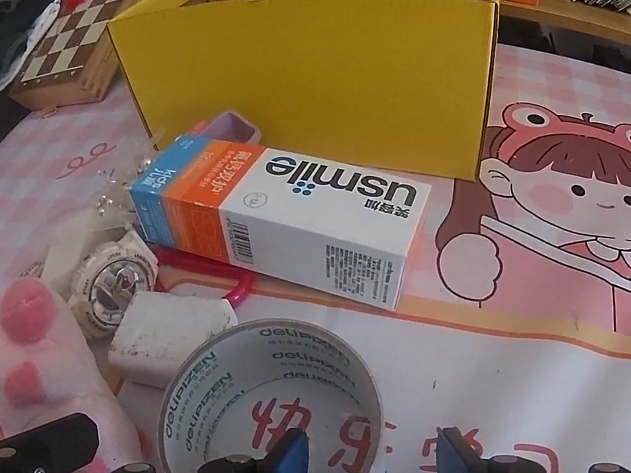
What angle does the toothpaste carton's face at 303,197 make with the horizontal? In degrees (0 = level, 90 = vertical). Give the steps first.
Normal (right, down, forward): [-0.02, -0.69, -0.72]
Up: [-0.14, -0.68, -0.72]
Result: 7°
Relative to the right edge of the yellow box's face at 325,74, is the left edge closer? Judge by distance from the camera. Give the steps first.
Normal (right, down, forward): [-0.31, 0.72, -0.62]
Result: No
